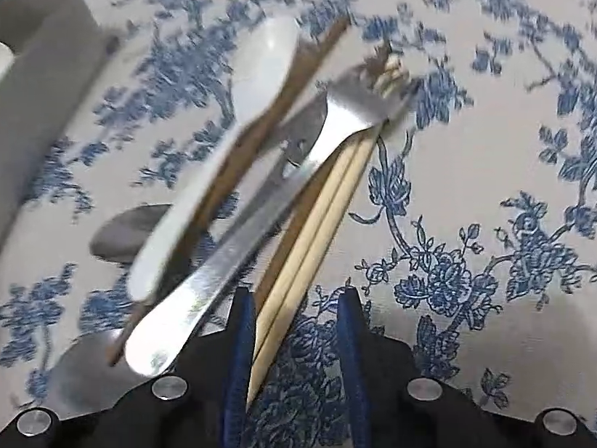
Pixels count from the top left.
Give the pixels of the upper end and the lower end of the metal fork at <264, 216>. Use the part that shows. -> <394, 60> and <135, 372>
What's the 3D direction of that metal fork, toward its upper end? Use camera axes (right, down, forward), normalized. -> (0.60, -0.75, 0.28)
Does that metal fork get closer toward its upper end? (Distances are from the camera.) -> no
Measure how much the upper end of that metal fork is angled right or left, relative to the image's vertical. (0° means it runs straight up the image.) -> 40° right
